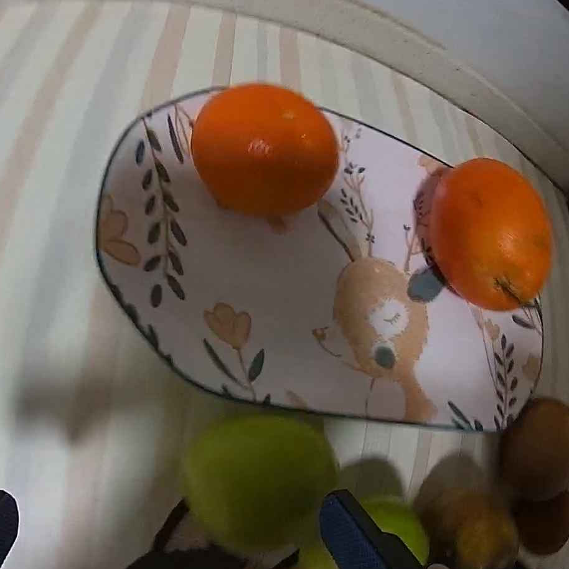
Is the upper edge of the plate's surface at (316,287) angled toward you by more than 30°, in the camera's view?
No.
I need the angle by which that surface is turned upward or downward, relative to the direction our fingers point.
Upward by 19°.
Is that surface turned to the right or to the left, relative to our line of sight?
To the right.
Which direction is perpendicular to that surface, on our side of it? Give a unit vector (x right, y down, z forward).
(0.37, -0.31, -0.87)
